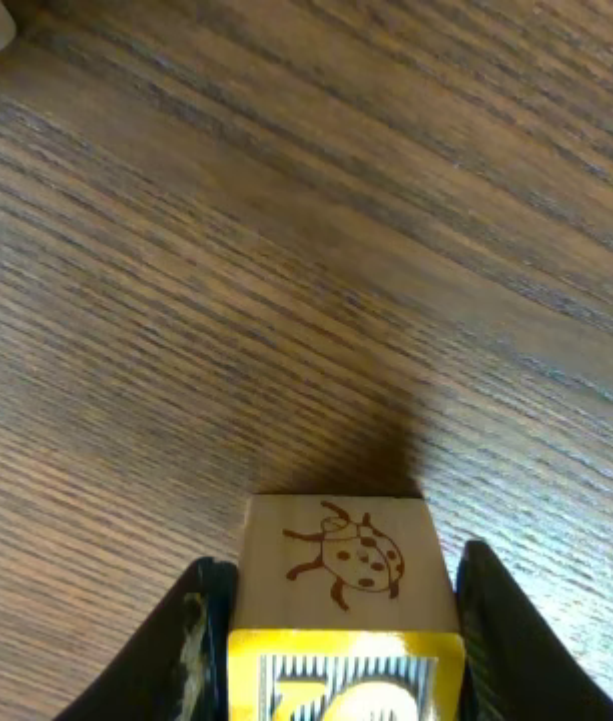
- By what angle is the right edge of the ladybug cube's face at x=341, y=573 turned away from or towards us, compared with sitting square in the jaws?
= 1 degree away
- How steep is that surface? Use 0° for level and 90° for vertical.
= 89 degrees
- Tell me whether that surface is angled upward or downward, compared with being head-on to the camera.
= Up
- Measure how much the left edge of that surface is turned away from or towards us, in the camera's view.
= 4 degrees towards
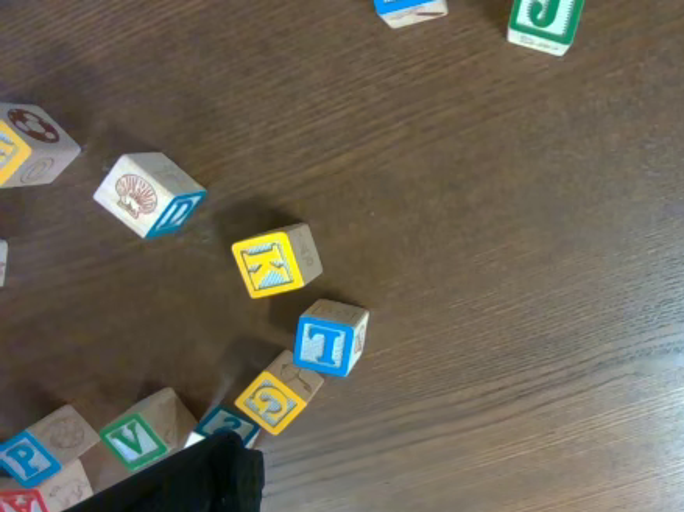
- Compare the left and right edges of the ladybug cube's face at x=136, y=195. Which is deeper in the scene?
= Left
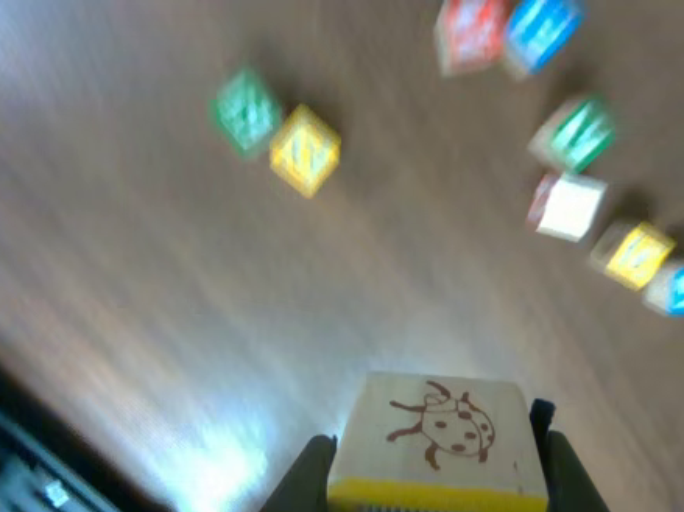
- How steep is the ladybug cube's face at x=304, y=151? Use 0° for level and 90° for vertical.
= 1 degree
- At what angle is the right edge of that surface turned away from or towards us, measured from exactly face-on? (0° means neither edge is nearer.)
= 6 degrees towards
